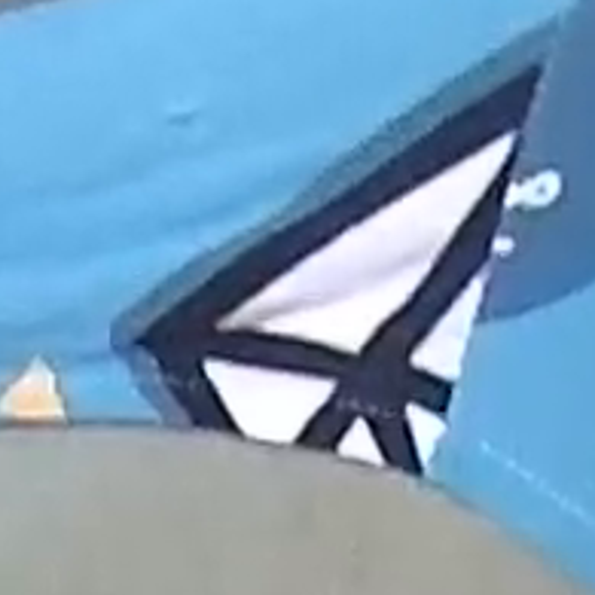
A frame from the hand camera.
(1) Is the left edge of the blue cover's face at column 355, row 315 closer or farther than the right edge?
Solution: farther
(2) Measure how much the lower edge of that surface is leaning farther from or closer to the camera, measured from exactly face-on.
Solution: farther by 11 degrees
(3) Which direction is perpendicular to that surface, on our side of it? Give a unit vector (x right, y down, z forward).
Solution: x=-0.53, y=0.17, z=-0.83
